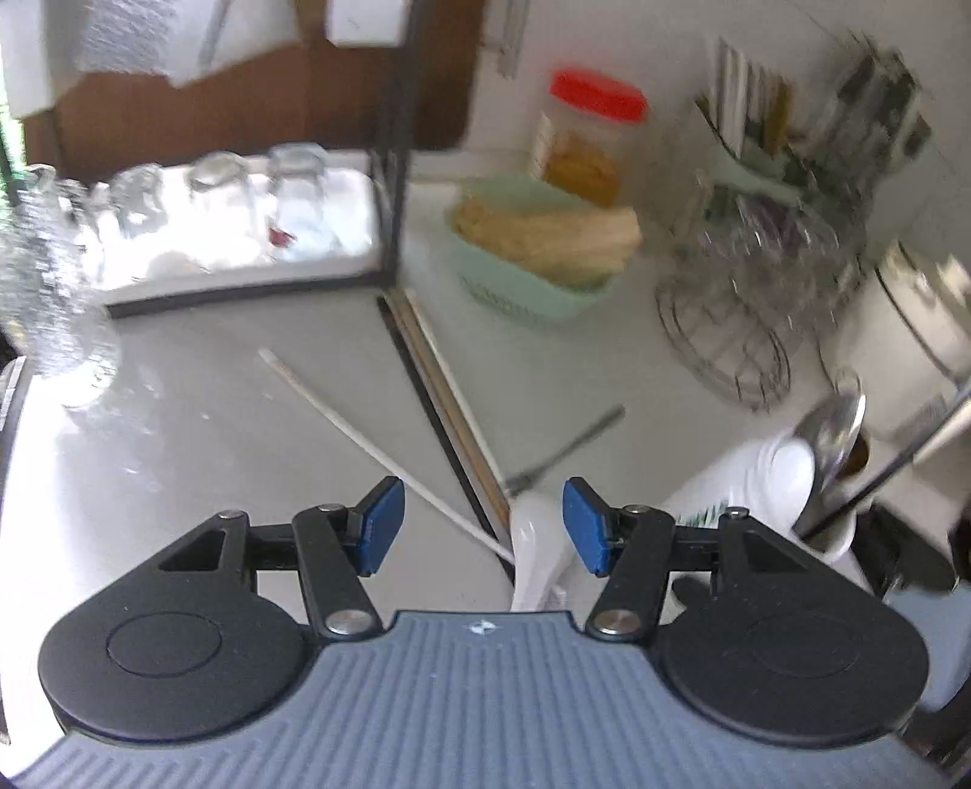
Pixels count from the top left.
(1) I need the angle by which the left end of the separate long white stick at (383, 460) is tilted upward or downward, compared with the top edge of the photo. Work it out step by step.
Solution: Ends: left (259, 349); right (514, 561)
Result: 40 deg up
